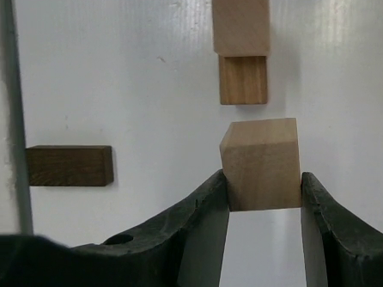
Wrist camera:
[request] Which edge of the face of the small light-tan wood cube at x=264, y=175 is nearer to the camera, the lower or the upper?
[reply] Upper
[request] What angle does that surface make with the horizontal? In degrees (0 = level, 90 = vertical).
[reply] 11°
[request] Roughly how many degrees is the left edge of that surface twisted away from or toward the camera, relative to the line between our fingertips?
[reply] 1° toward
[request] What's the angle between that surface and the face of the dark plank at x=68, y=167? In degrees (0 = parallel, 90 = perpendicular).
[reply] 12°
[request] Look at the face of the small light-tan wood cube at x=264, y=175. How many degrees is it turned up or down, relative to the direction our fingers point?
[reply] 30° up
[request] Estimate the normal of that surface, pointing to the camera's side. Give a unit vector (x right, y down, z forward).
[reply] x=-0.23, y=0.36, z=-0.90
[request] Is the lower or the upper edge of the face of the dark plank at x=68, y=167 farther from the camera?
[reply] Lower
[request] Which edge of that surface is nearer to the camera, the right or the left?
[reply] Right
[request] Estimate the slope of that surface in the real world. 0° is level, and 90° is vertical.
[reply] 1°
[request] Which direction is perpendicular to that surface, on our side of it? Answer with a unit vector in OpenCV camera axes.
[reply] x=-0.24, y=0.16, z=-0.96
